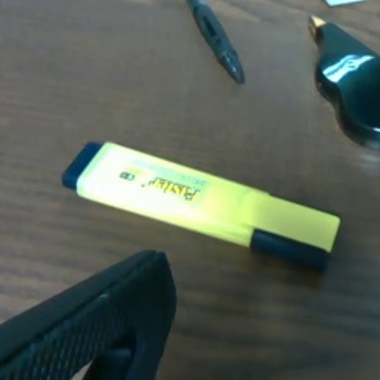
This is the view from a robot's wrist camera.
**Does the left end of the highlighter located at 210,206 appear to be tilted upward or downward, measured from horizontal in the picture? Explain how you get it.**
Ends: left 70,160; right 333,245
Result: Up.

